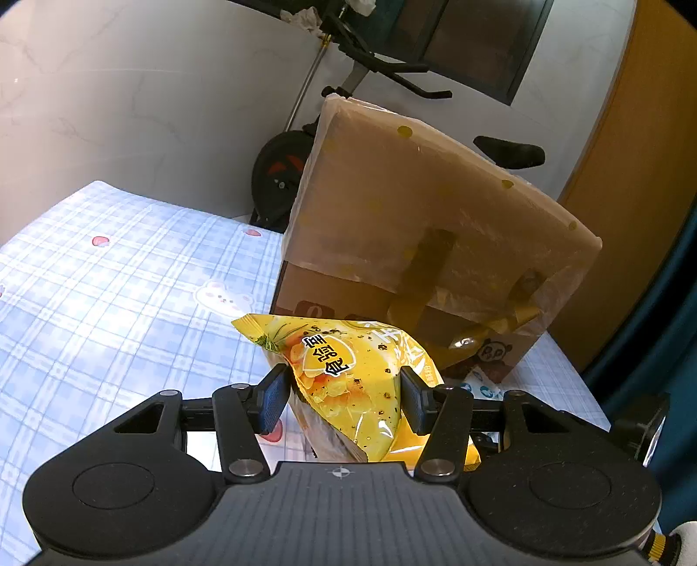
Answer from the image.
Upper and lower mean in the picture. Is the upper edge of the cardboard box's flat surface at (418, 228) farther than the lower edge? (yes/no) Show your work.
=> Normal (right, down, forward): x=-0.05, y=0.59, z=-0.81
Result: no
